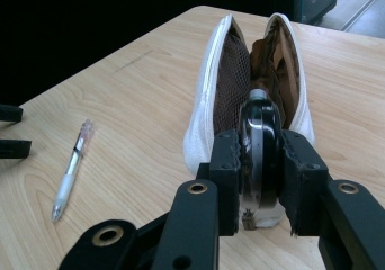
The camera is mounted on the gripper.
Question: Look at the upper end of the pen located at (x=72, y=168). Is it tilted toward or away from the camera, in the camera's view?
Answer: away from the camera

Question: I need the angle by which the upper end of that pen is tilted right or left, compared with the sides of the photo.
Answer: right by 20 degrees

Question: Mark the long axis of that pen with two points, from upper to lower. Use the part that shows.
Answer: (x=90, y=120) and (x=52, y=222)

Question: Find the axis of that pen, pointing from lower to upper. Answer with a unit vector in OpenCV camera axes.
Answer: [-0.04, -0.71, 0.71]

